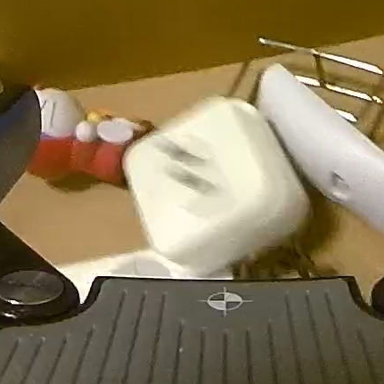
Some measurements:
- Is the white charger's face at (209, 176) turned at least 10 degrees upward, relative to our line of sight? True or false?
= true
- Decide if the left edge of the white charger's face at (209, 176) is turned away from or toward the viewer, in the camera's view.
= away
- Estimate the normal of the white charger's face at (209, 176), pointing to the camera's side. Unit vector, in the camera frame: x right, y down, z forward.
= (-0.35, -0.39, -0.85)
